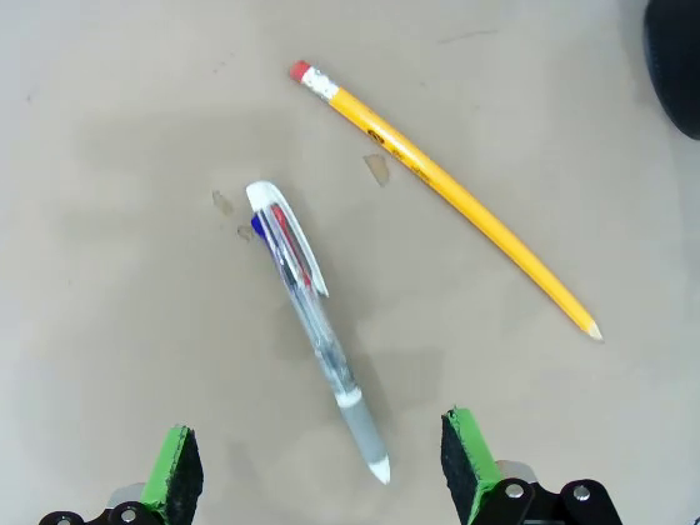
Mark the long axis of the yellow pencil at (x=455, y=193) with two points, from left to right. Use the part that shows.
(x=293, y=66) and (x=600, y=340)
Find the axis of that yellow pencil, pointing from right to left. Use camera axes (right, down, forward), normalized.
x=-0.78, y=-0.56, z=-0.28
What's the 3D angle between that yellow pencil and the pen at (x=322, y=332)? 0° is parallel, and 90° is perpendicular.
32°
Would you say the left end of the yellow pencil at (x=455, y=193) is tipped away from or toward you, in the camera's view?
Toward me
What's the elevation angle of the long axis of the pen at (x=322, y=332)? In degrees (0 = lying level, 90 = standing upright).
1°
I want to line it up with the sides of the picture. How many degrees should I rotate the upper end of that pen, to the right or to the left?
Turn it 22° to the right
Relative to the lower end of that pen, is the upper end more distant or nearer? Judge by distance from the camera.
Nearer
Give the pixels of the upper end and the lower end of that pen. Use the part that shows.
(x=259, y=180) and (x=384, y=484)
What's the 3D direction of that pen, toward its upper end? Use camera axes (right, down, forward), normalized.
x=-0.34, y=-0.91, z=-0.26
